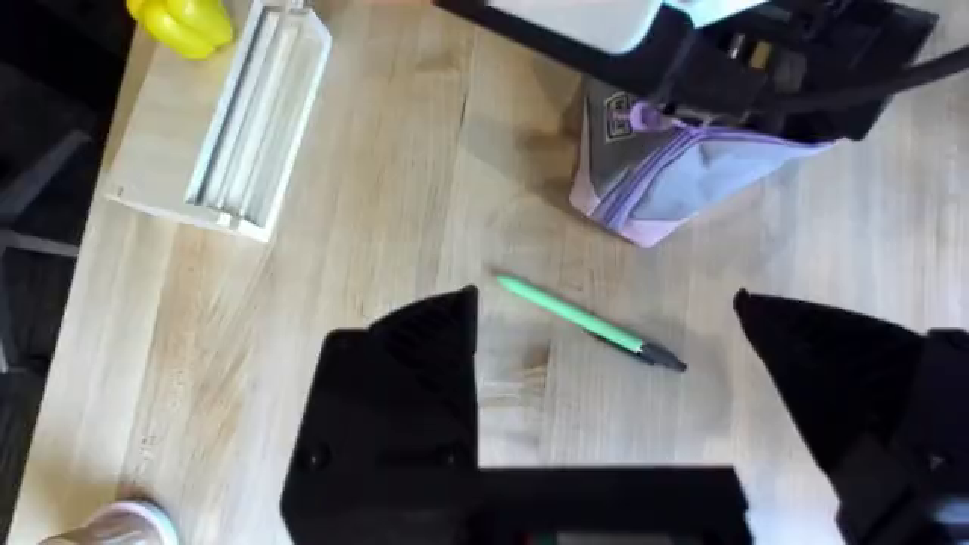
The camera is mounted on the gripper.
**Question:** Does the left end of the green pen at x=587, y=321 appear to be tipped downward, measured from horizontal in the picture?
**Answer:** nope

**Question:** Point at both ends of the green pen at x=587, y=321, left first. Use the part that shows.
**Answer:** x=496, y=276 and x=685, y=369

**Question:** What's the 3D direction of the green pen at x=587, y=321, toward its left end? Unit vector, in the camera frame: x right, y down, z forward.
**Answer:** [-0.87, -0.43, 0.21]

